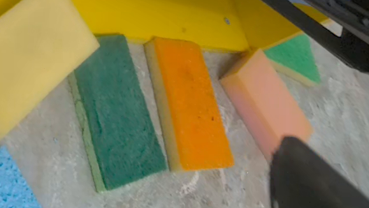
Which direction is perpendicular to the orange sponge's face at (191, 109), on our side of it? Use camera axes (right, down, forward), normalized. x=0.68, y=-0.29, z=-0.68
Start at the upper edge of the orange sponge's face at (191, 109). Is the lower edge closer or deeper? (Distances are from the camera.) closer
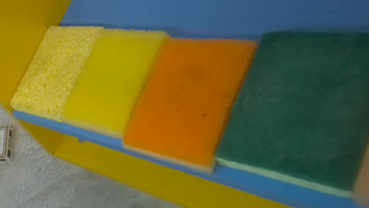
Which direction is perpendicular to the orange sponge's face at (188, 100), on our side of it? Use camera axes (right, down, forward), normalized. x=-0.19, y=-0.47, z=-0.86
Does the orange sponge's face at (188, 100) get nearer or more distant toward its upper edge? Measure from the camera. more distant
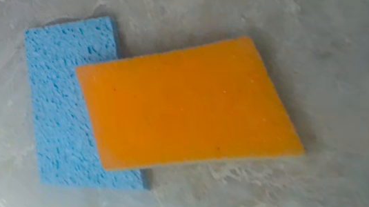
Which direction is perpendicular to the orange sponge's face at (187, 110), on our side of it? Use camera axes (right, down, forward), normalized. x=-0.02, y=-0.17, z=-0.98
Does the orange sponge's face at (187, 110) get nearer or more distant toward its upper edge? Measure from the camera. more distant
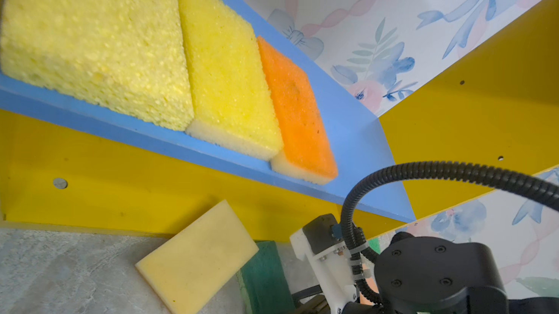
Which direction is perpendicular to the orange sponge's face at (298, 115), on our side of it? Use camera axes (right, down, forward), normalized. x=0.68, y=-0.50, z=-0.54
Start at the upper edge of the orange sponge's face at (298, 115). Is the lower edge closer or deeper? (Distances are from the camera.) closer
